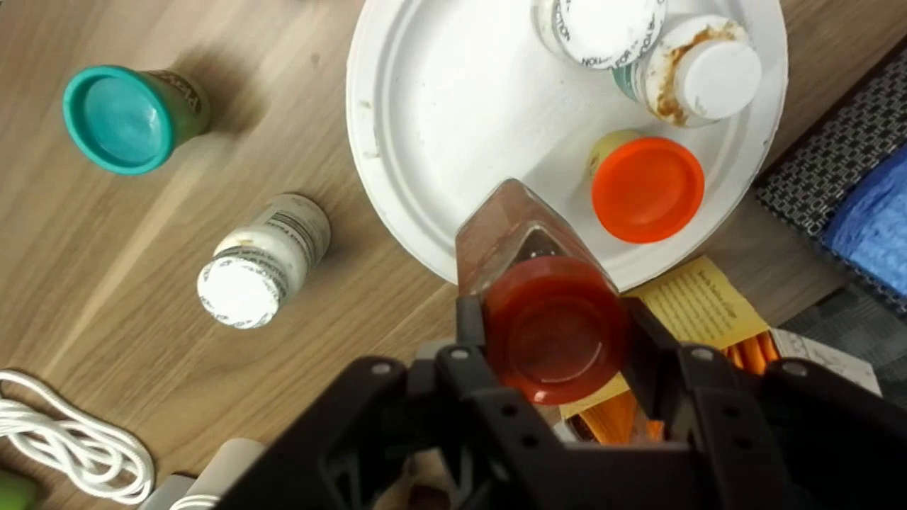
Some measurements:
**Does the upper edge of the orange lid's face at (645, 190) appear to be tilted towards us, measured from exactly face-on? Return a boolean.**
True

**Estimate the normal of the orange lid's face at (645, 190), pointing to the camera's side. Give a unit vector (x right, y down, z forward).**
x=-0.04, y=0.42, z=-0.91

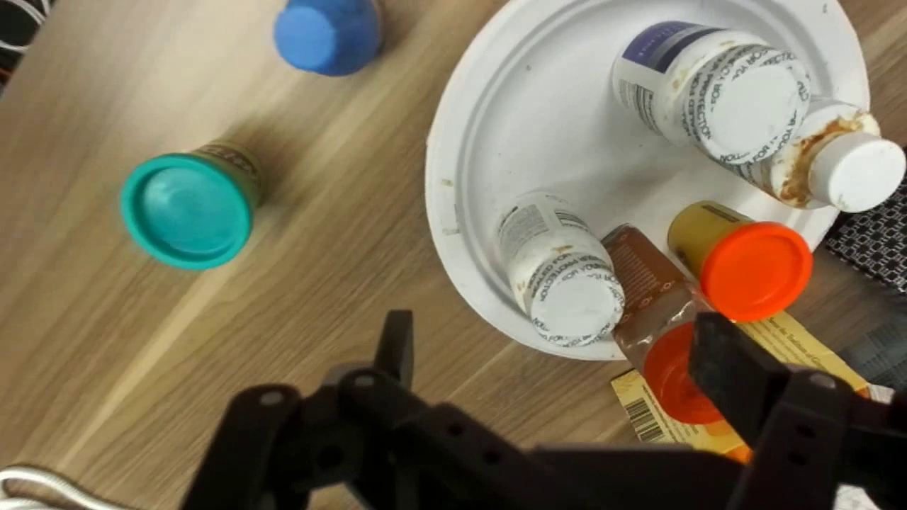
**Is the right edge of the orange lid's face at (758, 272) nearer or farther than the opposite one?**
Farther.

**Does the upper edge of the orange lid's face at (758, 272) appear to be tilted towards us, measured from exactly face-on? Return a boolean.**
True

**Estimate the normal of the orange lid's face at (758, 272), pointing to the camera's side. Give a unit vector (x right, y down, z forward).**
x=0.09, y=0.37, z=-0.92

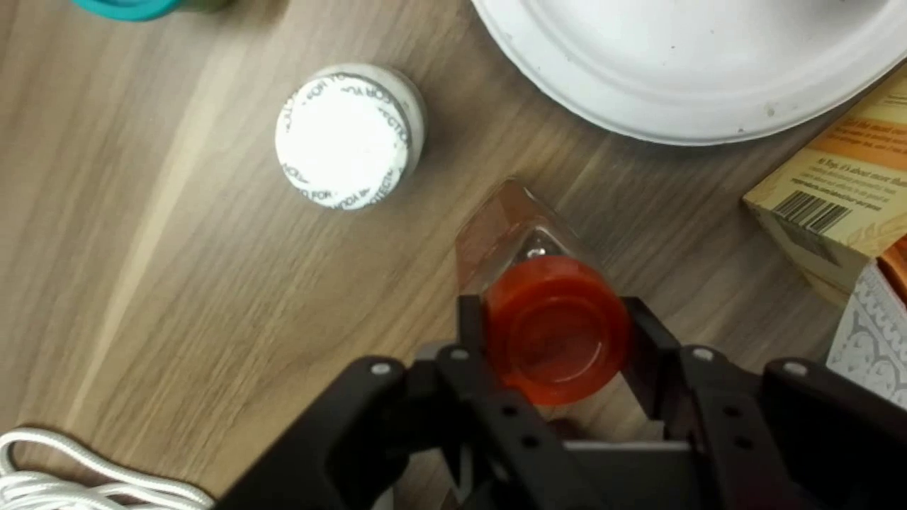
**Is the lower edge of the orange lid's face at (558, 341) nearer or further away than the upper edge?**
Further away.

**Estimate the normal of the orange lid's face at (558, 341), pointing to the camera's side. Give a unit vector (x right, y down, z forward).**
x=0.03, y=0.25, z=-0.97

